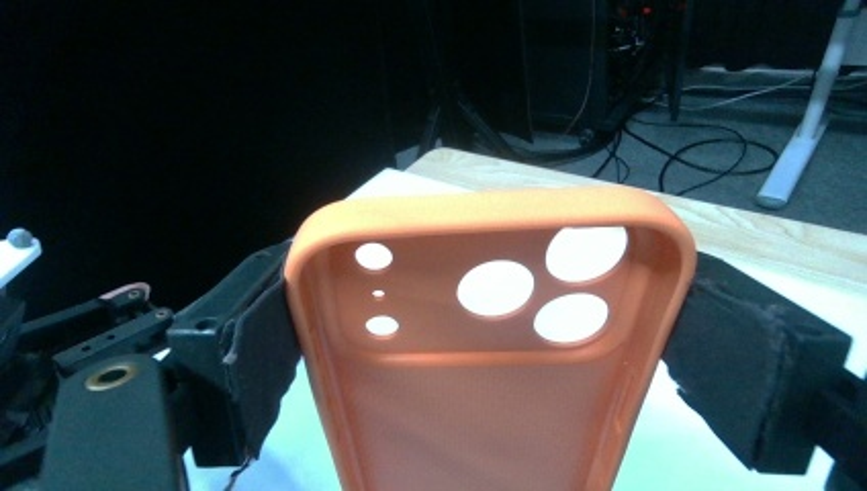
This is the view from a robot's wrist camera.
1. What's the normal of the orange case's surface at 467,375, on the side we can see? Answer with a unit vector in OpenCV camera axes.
[-0.02, 0.43, -0.90]
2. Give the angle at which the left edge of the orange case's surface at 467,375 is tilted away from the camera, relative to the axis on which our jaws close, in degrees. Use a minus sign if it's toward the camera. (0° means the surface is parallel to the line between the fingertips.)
2
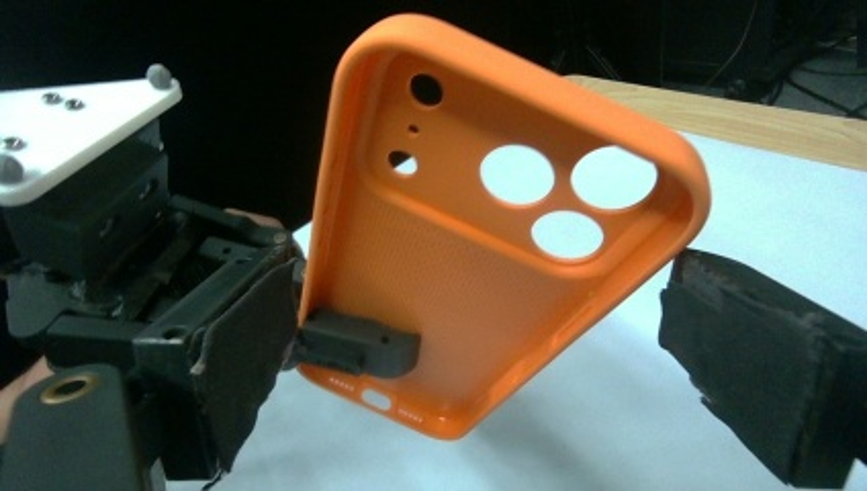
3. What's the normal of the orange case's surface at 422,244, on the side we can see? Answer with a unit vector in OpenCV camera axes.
[-0.29, 0.63, -0.72]
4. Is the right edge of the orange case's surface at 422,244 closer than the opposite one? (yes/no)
Yes.
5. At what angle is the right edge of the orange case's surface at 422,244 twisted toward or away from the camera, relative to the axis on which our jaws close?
17 degrees toward.
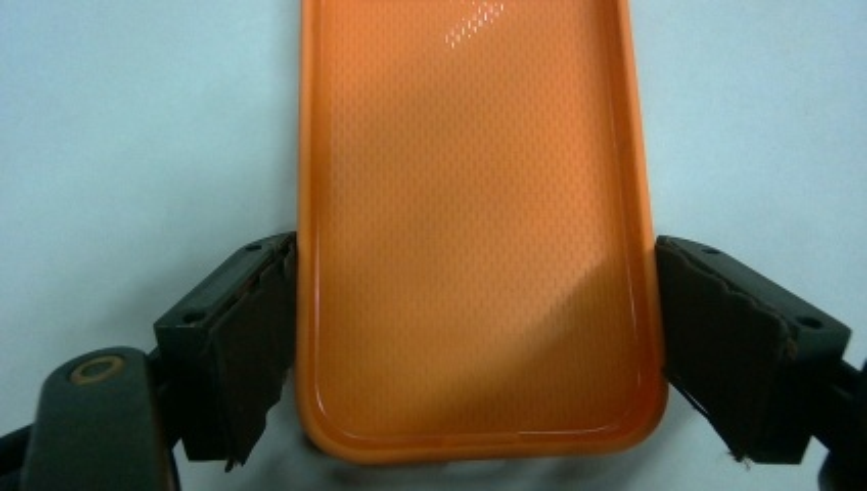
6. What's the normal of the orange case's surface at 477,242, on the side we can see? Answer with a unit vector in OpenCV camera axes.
[-0.01, -0.16, -0.99]
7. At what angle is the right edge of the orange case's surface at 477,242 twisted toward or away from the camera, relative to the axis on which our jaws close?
1 degree toward.
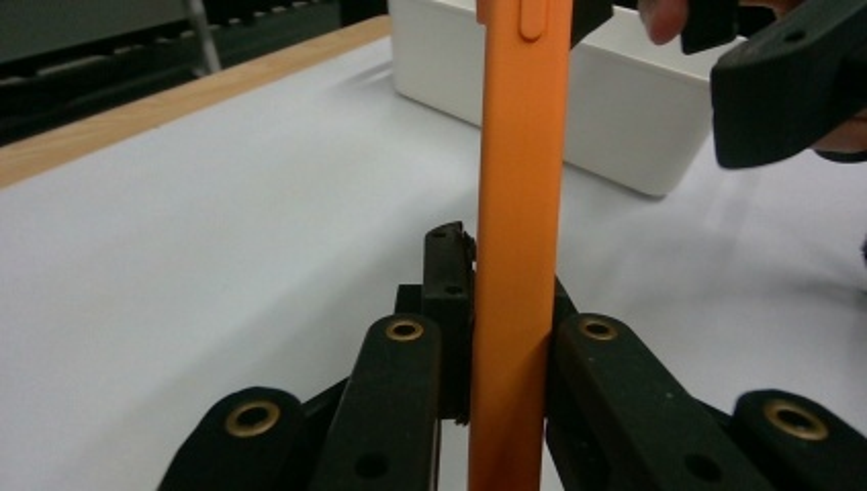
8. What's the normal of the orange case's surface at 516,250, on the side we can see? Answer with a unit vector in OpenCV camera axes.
[-0.01, 0.16, -0.99]
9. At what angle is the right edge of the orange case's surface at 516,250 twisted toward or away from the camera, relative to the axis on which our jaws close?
0 degrees.
